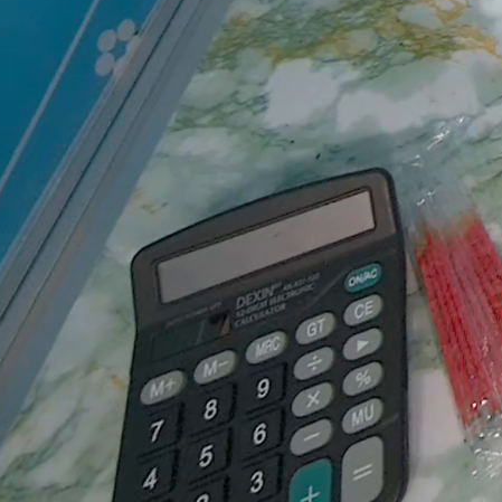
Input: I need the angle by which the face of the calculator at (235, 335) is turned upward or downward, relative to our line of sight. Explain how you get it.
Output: Normal (right, down, forward): (-0.45, -0.19, -0.87)
Result: 8° upward
